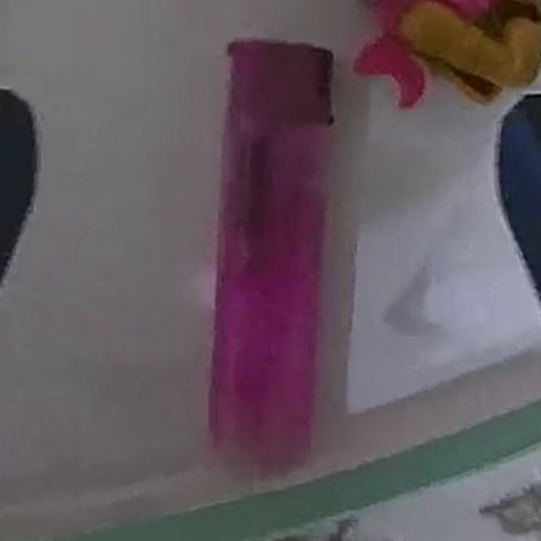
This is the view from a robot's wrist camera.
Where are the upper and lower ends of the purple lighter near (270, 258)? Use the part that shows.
(284, 40) and (255, 472)
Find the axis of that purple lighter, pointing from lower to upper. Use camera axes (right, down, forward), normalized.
x=0.06, y=-0.99, z=-0.13
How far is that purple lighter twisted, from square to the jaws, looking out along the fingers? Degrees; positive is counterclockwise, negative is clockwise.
-4
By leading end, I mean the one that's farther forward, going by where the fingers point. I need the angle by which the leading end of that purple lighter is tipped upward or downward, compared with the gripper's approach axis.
57 degrees upward
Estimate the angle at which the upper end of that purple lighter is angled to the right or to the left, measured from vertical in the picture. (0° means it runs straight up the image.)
4 degrees to the right
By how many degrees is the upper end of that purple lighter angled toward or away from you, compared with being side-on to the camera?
7 degrees toward me
